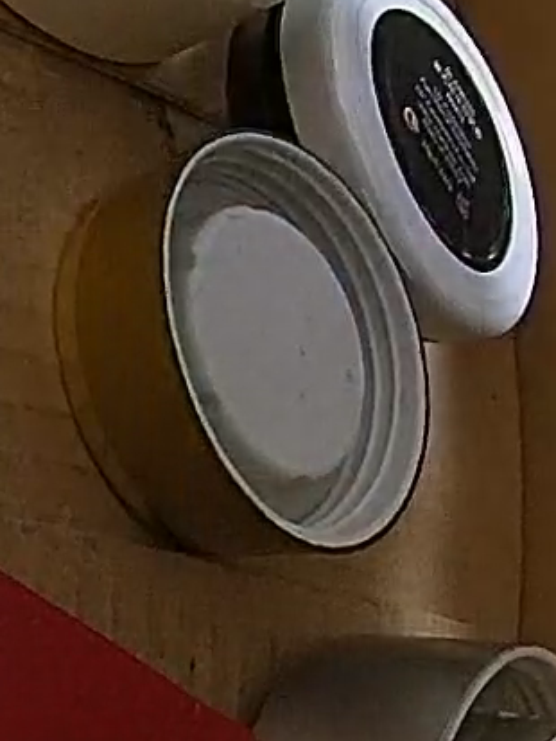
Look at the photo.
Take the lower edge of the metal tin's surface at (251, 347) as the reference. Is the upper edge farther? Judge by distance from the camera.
Yes.
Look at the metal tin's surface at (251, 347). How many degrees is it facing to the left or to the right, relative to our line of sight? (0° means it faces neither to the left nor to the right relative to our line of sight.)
47 deg to the right.
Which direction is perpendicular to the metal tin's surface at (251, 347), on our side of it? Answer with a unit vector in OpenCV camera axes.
(0.73, -0.18, -0.66)
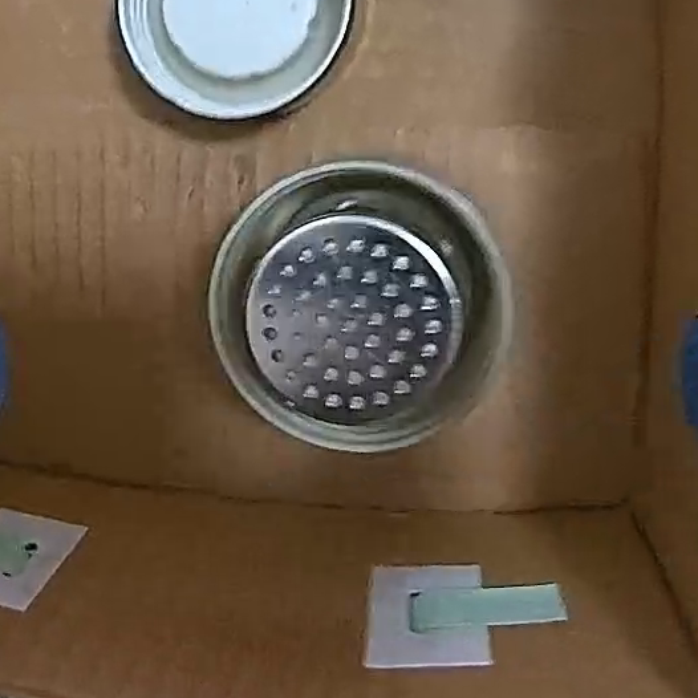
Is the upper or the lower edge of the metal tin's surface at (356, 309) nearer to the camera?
The upper edge.
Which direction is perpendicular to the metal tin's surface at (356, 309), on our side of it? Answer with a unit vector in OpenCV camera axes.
(-0.13, 0.30, -0.95)
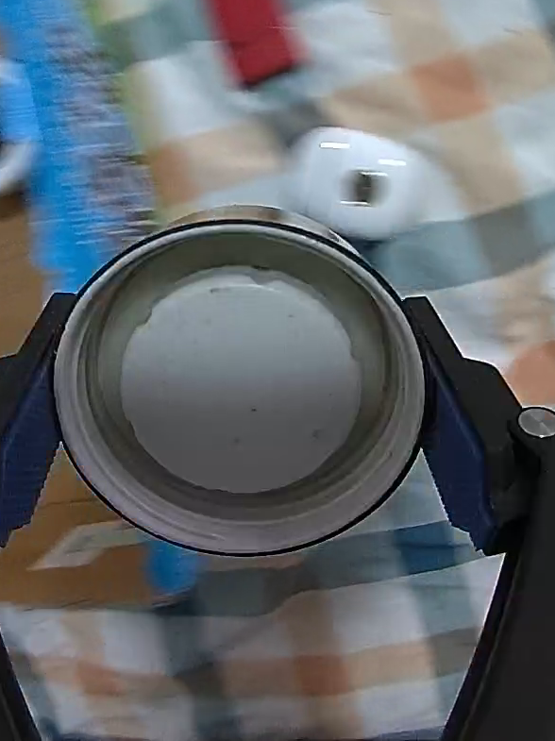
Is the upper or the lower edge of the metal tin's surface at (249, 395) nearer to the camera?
The upper edge.
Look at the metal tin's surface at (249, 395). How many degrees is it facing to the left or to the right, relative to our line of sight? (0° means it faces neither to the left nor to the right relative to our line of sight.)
2 deg to the left.
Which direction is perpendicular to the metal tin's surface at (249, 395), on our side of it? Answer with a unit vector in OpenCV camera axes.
(0.01, 0.26, -0.97)
